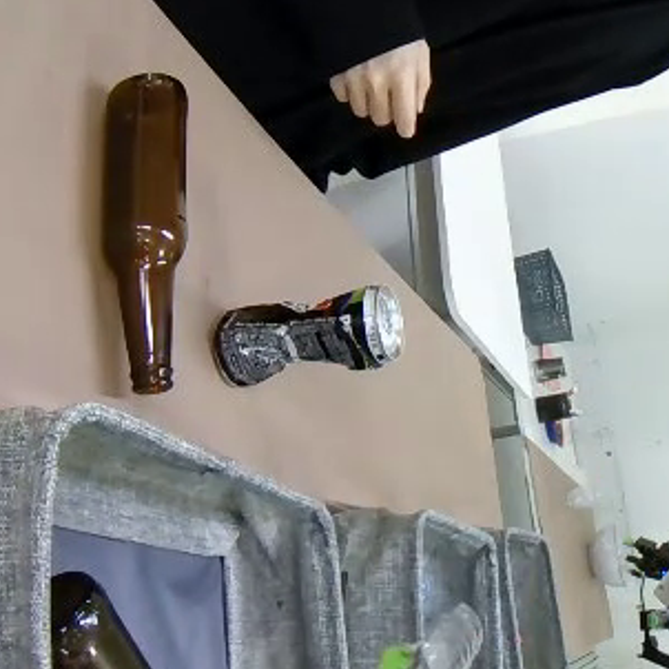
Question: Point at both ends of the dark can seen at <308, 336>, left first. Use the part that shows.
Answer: <213, 347> and <403, 326>

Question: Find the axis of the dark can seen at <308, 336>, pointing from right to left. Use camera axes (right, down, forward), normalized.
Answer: x=-0.92, y=0.09, z=0.38

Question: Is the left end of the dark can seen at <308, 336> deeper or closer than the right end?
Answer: Deeper

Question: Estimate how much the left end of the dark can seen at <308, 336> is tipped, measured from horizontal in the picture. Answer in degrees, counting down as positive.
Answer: 6

